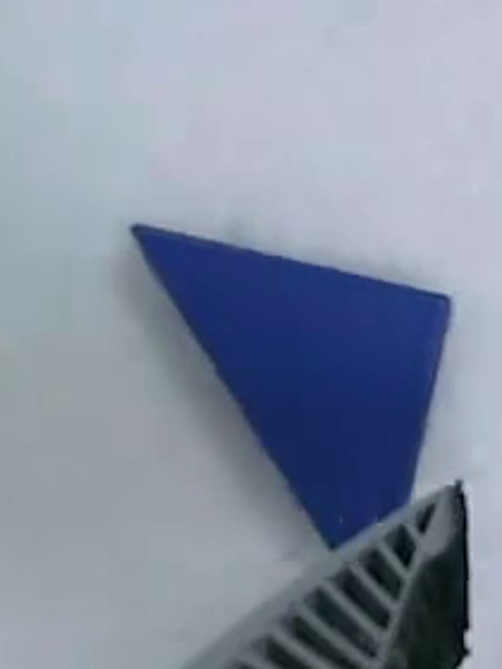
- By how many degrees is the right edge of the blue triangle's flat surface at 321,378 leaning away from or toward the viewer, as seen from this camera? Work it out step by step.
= Normal (right, down, forward): [-0.21, -0.04, -0.98]
Result: 9° toward
